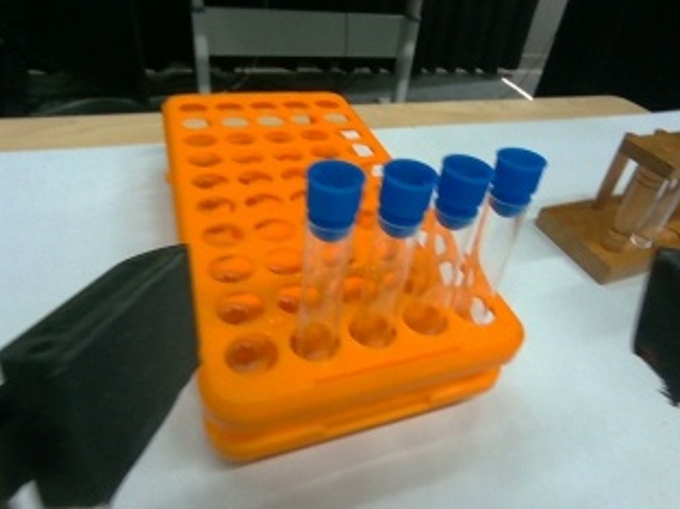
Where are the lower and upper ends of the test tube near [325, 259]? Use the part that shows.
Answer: [314, 360] and [336, 160]
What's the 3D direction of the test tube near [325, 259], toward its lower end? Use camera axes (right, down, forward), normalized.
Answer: (-0.10, 0.74, 0.67)
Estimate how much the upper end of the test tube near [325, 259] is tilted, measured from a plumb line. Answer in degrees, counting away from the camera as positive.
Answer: -2
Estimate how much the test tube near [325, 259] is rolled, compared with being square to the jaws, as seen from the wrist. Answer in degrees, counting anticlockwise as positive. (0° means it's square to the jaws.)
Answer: -9
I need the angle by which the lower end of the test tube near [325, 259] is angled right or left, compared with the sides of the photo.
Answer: left by 6 degrees
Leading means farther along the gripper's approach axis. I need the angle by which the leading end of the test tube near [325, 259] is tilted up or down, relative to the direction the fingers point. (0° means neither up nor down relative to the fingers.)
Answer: down by 68 degrees
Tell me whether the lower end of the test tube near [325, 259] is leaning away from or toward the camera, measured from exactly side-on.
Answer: away from the camera
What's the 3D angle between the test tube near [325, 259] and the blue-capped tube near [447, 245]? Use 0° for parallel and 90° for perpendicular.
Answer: 5 degrees
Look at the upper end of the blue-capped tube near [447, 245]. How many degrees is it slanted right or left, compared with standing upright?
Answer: left by 2 degrees
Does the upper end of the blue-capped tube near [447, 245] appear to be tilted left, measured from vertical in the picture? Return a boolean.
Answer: false
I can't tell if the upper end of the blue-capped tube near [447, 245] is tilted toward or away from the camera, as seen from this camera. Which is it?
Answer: toward the camera
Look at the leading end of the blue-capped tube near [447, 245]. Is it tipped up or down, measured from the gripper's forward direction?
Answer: down
